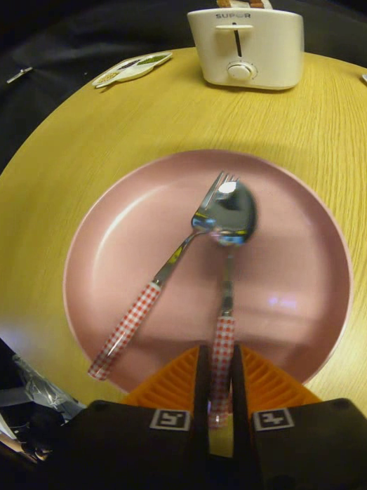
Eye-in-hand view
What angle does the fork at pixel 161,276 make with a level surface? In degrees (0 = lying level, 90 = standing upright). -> 4 degrees
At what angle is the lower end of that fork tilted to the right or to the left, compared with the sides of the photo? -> 33 degrees left
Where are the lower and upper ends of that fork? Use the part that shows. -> 99,380 and 233,175
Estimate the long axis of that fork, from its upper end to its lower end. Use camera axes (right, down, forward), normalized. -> x=-0.51, y=0.84, z=-0.18
